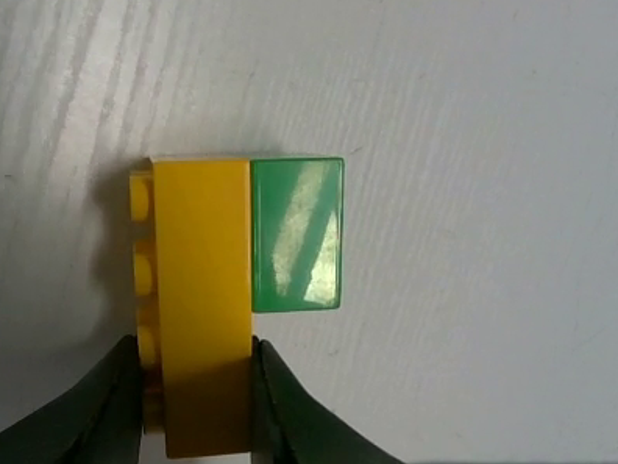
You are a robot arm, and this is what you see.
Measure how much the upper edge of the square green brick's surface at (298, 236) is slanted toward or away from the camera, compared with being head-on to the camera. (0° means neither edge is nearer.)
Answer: Toward by 9°.
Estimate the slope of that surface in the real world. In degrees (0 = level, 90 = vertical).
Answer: 6°.
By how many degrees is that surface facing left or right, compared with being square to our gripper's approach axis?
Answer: Right by 20°.
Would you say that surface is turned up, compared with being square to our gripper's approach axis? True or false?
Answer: True.
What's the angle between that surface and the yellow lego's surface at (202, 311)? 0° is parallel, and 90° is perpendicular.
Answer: 9°.
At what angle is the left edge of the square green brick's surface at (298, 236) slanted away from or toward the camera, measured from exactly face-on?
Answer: Toward by 23°.
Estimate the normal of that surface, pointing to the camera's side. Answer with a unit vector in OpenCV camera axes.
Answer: [0.40, 0.14, -0.91]
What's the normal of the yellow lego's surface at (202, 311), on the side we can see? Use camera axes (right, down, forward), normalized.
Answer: [0.25, 0.17, -0.96]
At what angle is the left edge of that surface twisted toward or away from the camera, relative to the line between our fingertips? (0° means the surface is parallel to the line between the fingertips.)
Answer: Toward by 7°.
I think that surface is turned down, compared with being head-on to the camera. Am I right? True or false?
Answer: True.
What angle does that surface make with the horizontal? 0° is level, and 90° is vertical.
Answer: 15°.
